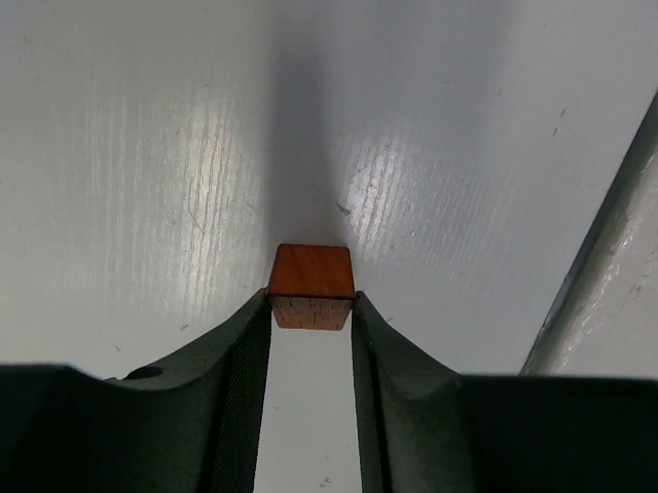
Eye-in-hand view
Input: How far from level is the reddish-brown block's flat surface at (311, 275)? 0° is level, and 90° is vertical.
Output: 80 degrees
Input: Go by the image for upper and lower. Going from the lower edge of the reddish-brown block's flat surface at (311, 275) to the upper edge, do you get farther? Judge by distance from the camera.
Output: yes
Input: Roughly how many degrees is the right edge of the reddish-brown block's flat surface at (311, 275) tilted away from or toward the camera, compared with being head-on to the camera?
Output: 4 degrees away from the camera
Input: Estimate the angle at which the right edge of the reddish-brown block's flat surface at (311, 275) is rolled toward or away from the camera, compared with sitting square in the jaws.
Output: 3 degrees away from the camera
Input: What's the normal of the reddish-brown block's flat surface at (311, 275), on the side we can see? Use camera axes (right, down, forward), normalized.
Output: x=0.07, y=-0.82, z=-0.56
